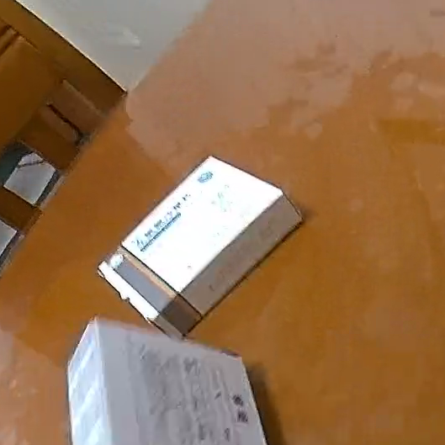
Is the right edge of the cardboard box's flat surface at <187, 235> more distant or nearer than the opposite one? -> nearer
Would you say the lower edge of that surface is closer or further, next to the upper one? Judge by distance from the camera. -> closer
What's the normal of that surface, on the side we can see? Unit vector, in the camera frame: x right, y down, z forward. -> (-0.49, -0.61, -0.63)
